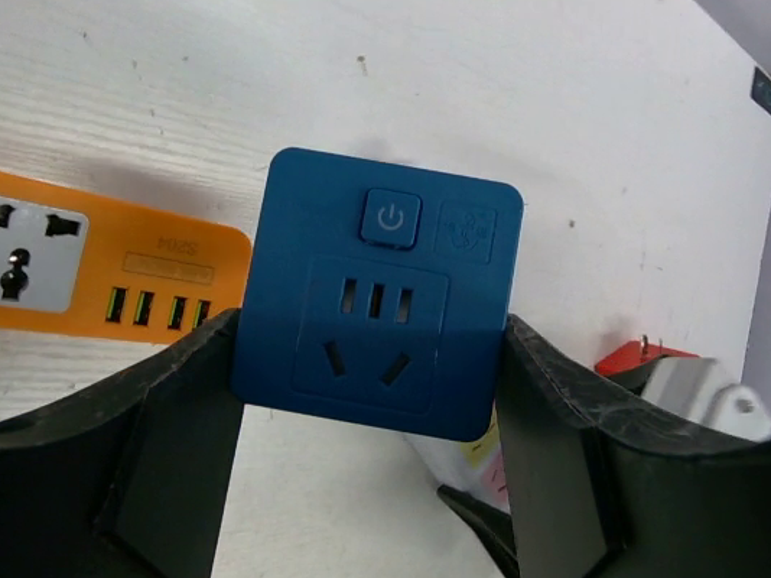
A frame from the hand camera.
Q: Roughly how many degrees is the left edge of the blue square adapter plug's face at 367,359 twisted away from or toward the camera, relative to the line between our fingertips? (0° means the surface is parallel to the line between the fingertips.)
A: 1° toward
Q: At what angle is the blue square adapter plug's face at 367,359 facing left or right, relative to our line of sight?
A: 2° left
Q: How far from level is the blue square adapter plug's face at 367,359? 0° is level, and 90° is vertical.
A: 40°
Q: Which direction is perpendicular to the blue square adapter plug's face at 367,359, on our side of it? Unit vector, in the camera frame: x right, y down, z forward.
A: [0.00, -0.07, -1.00]
